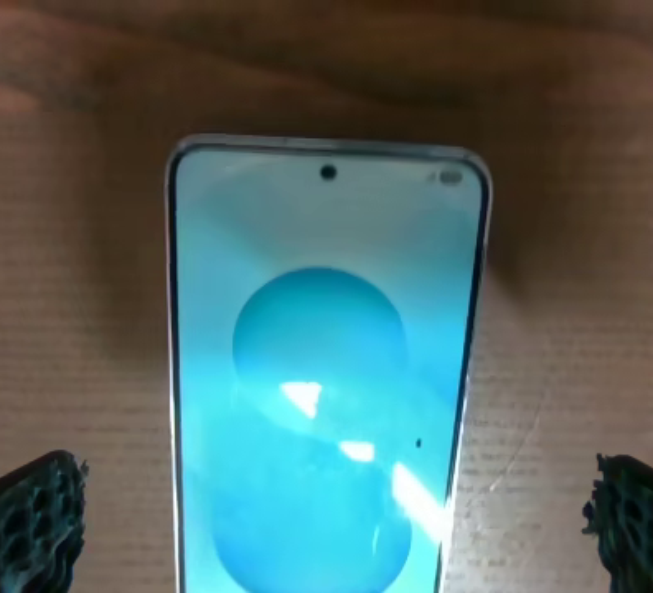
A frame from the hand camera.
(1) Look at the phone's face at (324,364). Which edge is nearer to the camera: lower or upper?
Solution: upper
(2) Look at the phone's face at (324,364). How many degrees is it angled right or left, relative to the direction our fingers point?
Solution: left by 1°
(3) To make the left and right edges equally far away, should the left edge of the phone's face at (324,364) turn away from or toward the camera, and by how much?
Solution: turn it toward the camera by 3°
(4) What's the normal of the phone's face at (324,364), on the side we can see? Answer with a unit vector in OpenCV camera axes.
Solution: [-0.04, 0.24, -0.97]
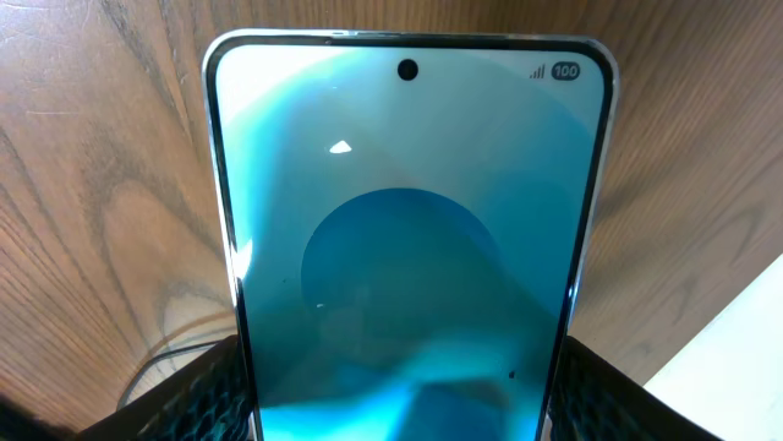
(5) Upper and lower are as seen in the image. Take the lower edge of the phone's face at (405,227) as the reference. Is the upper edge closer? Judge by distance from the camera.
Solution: yes
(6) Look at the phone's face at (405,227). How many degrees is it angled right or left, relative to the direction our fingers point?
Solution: left by 2°
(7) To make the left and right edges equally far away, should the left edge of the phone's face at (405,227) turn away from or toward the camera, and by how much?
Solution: turn it toward the camera by 1°
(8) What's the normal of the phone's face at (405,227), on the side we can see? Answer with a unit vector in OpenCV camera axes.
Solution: [-0.04, 0.36, -0.93]
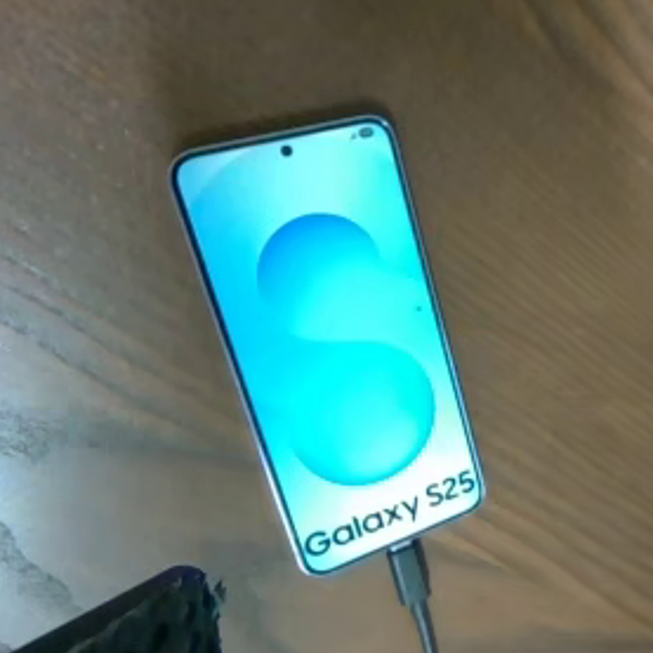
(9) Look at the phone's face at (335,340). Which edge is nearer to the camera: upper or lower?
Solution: upper
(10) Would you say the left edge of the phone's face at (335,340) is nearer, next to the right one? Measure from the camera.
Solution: yes
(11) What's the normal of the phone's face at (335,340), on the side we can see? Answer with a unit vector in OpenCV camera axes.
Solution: [0.21, 0.14, -0.97]
